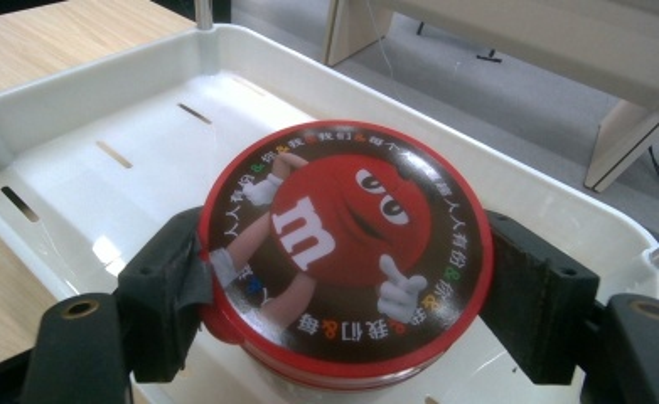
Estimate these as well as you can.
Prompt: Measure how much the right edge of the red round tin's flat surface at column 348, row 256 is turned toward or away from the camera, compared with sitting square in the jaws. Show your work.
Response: Normal (right, down, forward): x=0.07, y=-0.53, z=-0.84
Line between the fingertips: x=1.00, y=0.01, z=0.08
Result: 0°.

